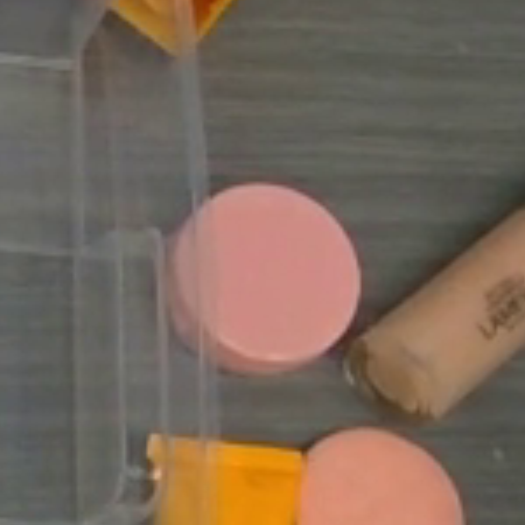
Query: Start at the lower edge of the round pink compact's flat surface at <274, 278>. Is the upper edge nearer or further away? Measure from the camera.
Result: Further away
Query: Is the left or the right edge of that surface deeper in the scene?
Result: Right
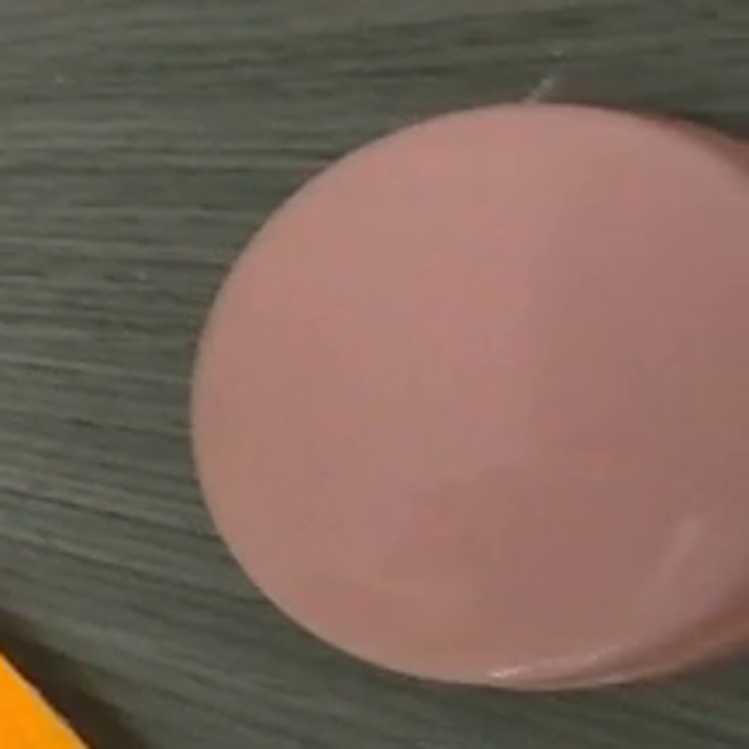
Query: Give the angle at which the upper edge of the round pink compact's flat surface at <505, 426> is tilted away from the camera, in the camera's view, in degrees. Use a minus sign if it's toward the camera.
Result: 3
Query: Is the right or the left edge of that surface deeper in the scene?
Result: Left
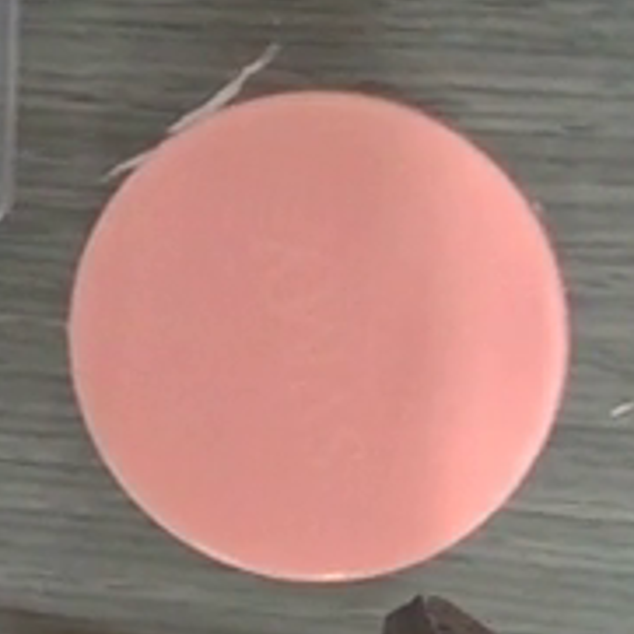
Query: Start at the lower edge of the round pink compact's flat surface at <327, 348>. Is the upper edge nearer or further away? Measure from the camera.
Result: Nearer
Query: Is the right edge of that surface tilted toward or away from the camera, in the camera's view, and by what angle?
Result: 4° toward
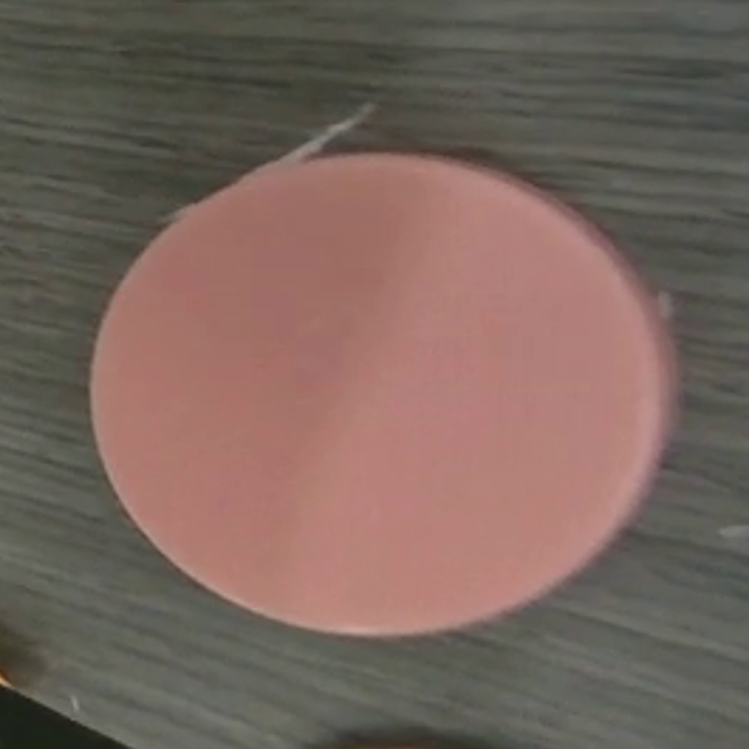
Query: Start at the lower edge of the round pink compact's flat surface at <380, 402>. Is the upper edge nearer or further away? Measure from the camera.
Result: Nearer
